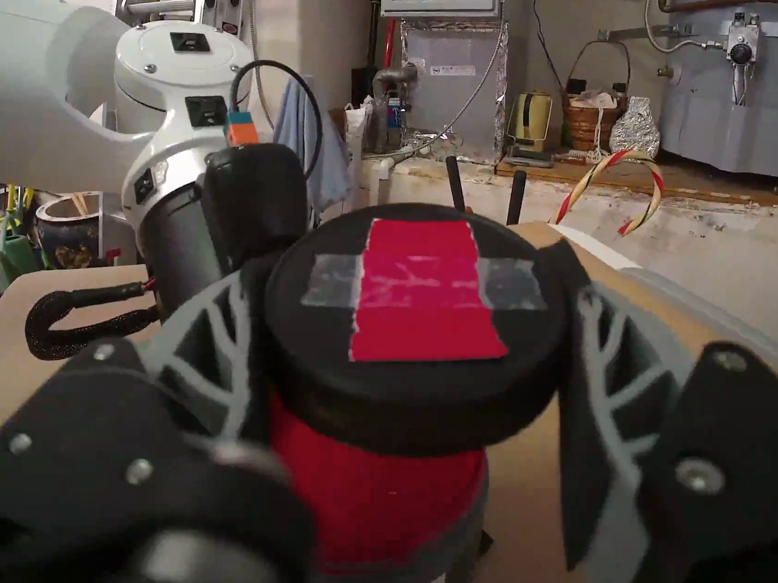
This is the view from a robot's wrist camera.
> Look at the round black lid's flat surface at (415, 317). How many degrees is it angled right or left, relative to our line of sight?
2° right
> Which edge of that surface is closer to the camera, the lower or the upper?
the lower edge
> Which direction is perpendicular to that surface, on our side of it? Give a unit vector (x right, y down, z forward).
(0.00, -0.71, -0.71)
